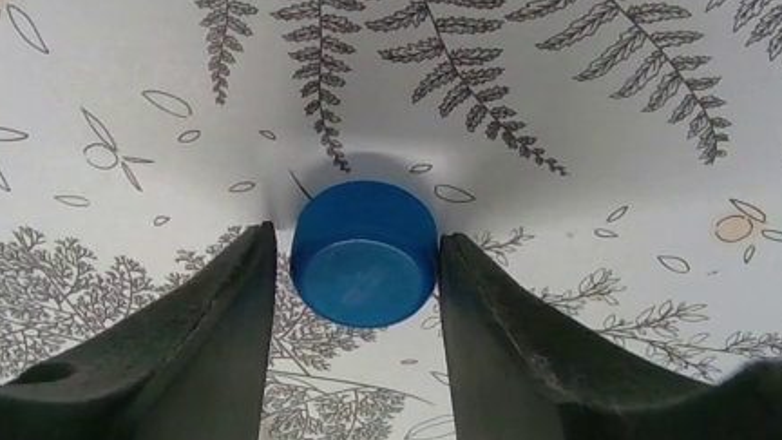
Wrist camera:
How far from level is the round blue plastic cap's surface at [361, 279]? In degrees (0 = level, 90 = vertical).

3°

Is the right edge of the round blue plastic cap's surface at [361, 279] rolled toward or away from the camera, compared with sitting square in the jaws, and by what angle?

2° toward

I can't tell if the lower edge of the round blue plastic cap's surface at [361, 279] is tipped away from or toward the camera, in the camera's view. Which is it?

away

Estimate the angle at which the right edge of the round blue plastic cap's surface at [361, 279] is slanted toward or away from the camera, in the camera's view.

4° toward

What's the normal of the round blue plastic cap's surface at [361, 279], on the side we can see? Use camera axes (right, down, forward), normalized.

(-0.01, 0.61, -0.79)

